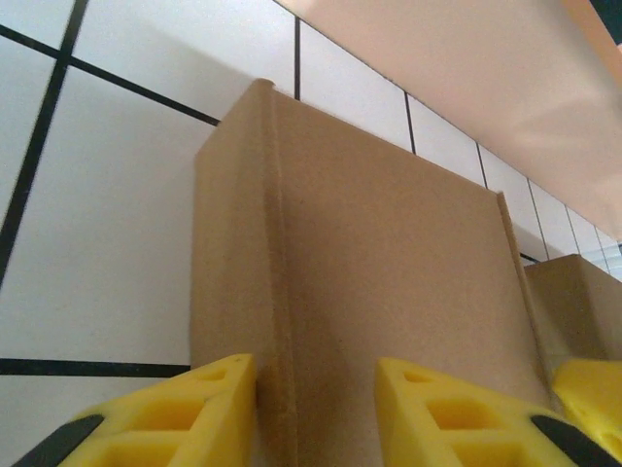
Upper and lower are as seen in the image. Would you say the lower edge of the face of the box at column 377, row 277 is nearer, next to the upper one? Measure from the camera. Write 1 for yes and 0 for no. 1
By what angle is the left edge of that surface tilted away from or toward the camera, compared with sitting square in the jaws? toward by 37 degrees
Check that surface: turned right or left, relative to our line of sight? right
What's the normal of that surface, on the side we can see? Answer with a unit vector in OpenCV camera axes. (0.60, -0.32, -0.73)
